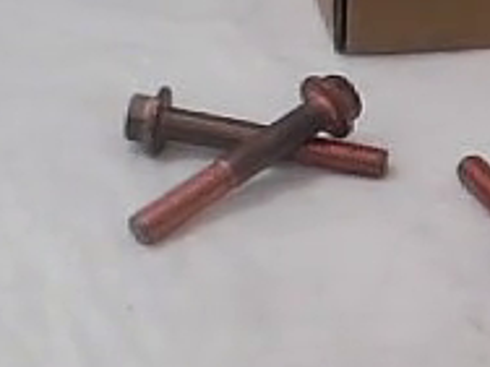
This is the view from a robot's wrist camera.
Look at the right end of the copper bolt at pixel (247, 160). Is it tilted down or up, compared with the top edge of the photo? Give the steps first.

Ends: right (354, 89); left (134, 235)
Result: up

